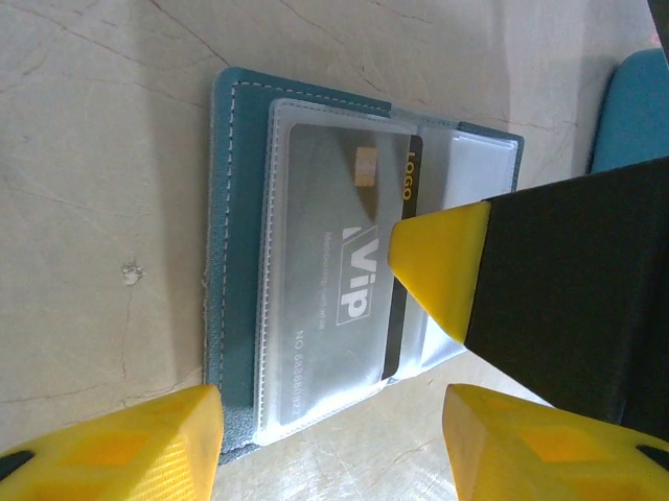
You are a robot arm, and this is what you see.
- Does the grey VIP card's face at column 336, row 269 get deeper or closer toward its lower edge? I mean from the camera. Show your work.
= Normal (right, down, forward): [0.64, 0.17, -0.75]
Result: deeper
